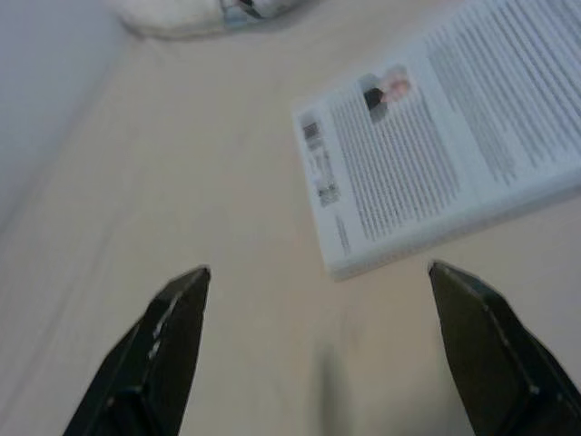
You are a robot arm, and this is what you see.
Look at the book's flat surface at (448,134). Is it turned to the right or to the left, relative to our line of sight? Left
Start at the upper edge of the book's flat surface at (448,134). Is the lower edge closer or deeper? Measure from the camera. Closer
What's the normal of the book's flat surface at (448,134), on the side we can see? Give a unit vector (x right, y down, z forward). (-0.61, -0.29, -0.74)
